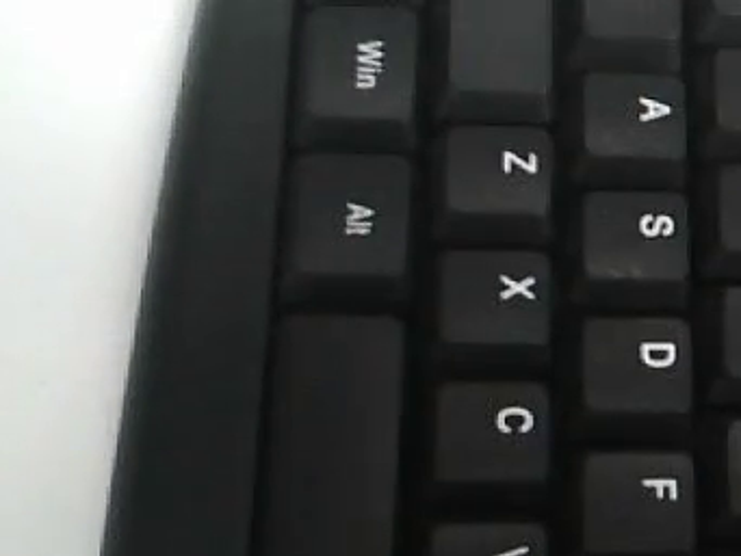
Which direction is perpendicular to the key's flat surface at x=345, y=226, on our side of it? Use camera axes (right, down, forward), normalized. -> x=-0.25, y=-0.43, z=-0.87
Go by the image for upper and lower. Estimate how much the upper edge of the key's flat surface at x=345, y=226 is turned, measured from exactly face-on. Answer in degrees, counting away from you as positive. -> 29
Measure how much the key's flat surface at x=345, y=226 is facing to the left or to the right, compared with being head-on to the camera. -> 18 degrees left
